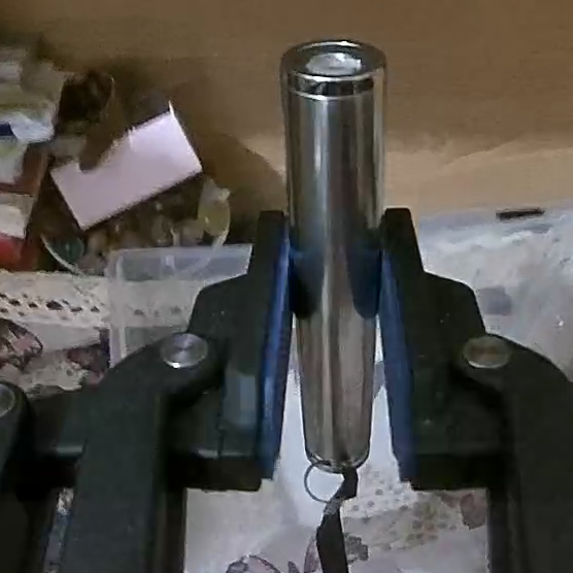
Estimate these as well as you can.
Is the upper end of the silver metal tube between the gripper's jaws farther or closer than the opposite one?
Closer
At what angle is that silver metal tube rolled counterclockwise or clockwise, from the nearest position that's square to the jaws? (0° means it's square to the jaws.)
CCW by 1 deg
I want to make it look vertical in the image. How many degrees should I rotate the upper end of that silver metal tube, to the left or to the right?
Turn it right by 1 deg
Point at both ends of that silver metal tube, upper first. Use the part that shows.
<334, 40> and <339, 468>
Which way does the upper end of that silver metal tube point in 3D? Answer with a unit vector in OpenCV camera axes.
(-0.05, -0.80, -0.59)
